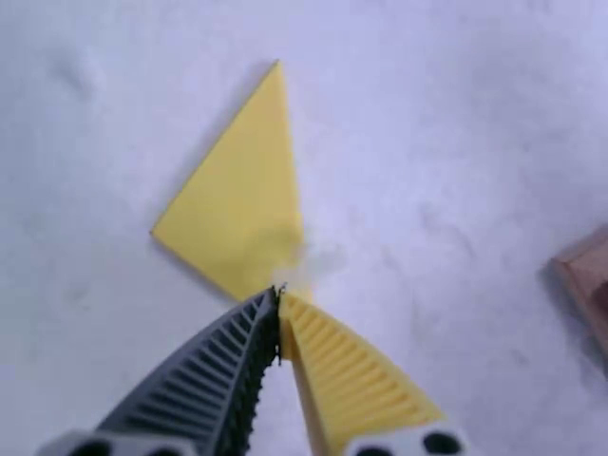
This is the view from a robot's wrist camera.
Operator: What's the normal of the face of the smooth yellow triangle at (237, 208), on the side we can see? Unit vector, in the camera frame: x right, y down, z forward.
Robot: (0.02, 0.10, -0.99)
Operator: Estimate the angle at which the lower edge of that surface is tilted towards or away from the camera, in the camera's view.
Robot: 3° away
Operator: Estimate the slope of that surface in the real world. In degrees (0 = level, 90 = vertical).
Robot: 1°
